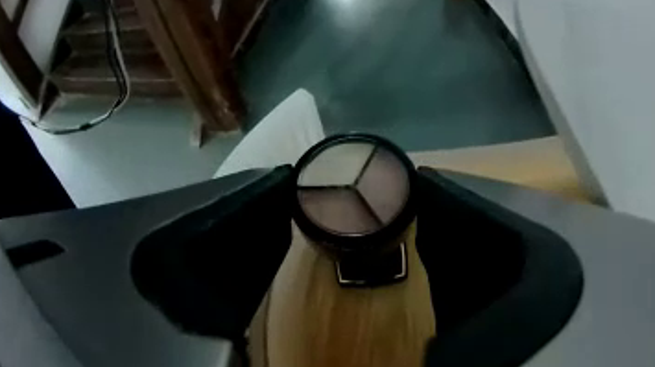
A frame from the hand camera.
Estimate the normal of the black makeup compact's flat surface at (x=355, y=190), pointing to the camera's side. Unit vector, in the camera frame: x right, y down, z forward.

x=-0.12, y=-0.26, z=-0.96

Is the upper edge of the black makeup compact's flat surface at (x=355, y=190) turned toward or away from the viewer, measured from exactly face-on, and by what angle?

Away by 14 degrees

